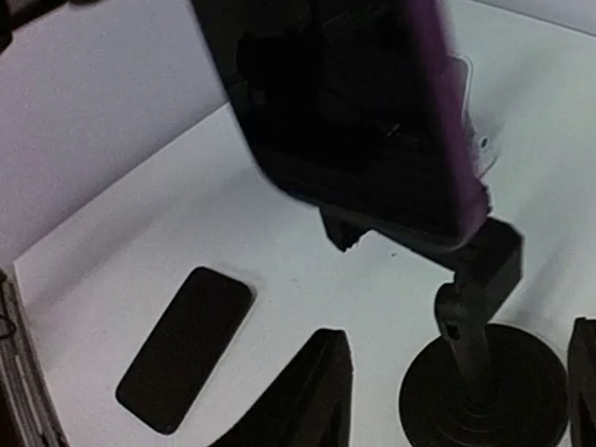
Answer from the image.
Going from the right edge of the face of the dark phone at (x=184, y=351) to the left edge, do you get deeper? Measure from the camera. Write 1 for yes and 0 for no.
1

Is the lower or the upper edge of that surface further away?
the upper edge

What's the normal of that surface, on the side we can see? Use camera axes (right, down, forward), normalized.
x=-0.31, y=-0.60, z=-0.74

